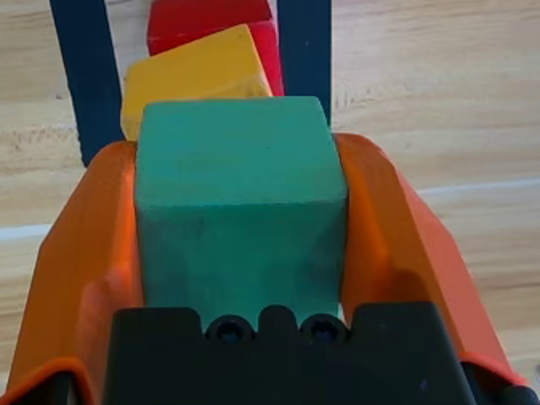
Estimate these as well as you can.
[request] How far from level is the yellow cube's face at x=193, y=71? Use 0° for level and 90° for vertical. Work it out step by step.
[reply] Normal (right, down, forward): x=-0.28, y=-0.68, z=-0.68
Up: x=0.11, y=0.58, z=-0.81
Result: 83 degrees
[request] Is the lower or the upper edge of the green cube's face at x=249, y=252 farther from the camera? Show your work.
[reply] Normal (right, down, forward): x=0.09, y=0.56, z=-0.82
Result: lower
